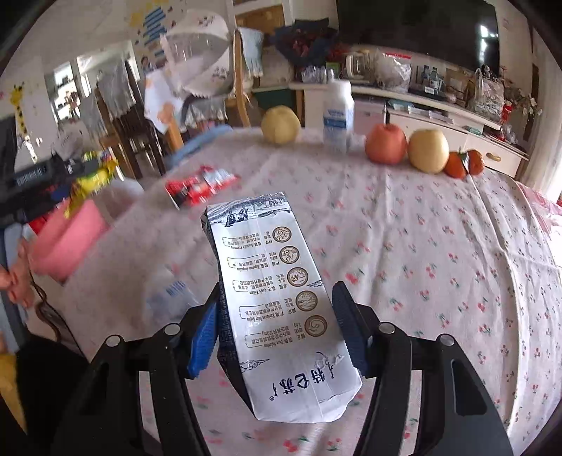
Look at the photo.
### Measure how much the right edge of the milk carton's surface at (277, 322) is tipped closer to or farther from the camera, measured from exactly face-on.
4° farther

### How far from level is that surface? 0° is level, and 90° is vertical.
15°

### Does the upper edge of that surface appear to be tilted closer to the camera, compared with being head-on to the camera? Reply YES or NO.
NO

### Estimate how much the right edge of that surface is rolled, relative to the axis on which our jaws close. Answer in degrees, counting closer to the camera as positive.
-5

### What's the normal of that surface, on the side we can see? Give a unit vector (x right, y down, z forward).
x=0.08, y=-0.57, z=-0.82

